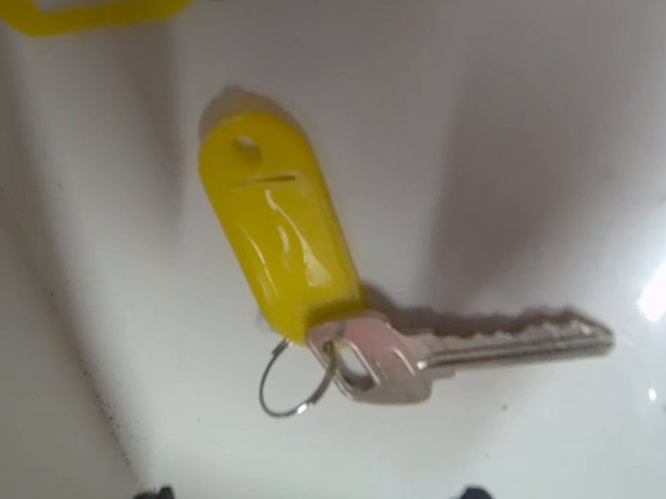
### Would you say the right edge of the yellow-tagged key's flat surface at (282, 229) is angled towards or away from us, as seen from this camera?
towards us

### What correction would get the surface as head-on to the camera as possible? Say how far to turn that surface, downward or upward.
turn it upward by 37°

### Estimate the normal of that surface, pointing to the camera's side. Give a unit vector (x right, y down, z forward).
[-0.25, 0.60, -0.76]

